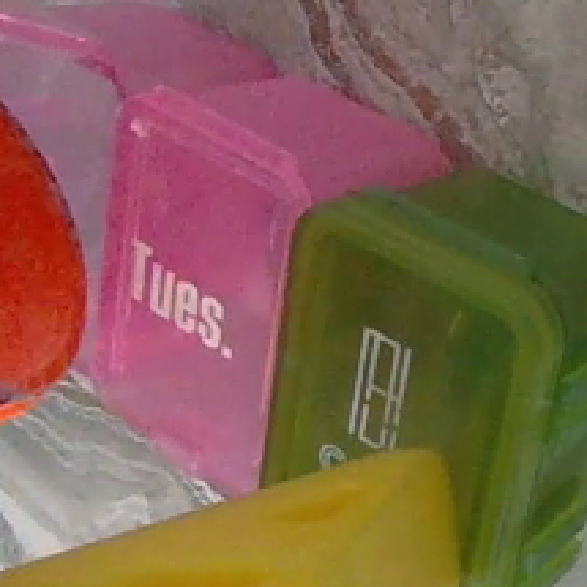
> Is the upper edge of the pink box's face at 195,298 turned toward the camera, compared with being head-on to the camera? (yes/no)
yes
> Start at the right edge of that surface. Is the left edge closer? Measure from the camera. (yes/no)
no
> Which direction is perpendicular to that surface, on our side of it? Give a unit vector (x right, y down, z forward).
x=-0.73, y=0.24, z=-0.65
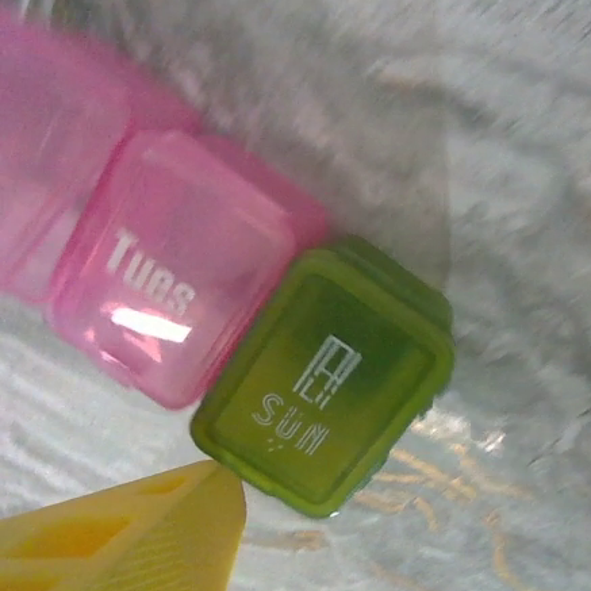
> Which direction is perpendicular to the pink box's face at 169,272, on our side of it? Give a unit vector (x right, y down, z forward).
x=-0.27, y=0.31, z=-0.91
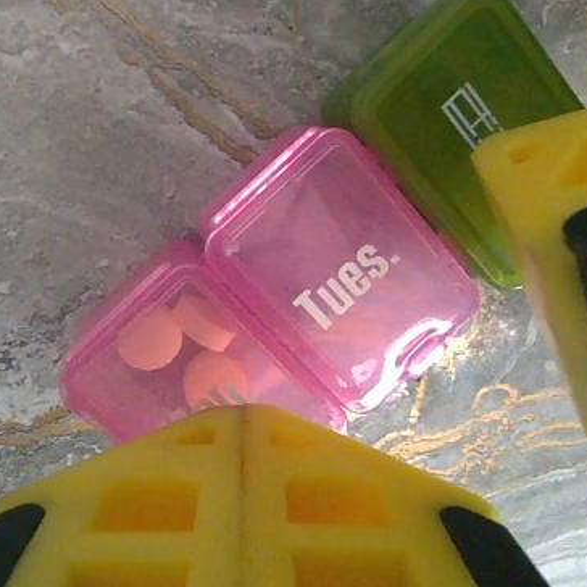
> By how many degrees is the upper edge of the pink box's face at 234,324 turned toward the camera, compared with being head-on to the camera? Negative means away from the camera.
20
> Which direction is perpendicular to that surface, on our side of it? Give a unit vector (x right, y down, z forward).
x=0.17, y=0.29, z=-0.94
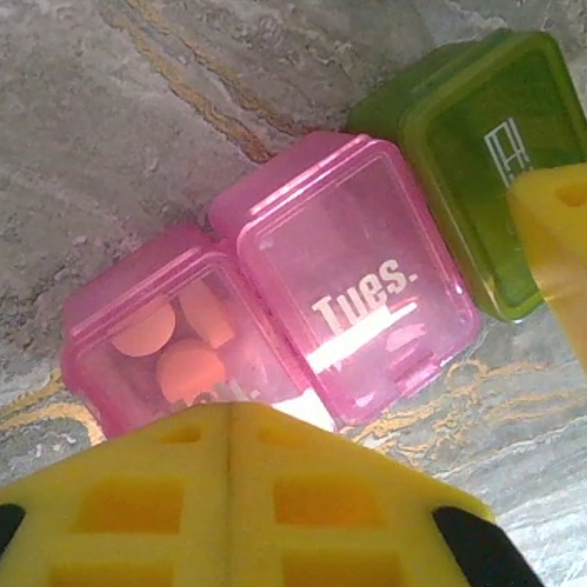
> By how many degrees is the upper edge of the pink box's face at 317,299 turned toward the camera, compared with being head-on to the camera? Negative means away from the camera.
17
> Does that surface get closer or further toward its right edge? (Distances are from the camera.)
further
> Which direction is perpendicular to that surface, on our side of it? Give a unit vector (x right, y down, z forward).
x=0.33, y=0.26, z=-0.91
